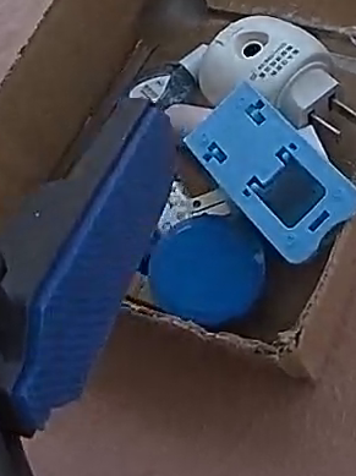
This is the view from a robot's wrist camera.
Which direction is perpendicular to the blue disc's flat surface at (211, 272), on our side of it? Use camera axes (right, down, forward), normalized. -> (-0.29, -0.39, -0.88)
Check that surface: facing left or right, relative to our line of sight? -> Left.
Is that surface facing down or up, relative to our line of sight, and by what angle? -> Up by 21°.
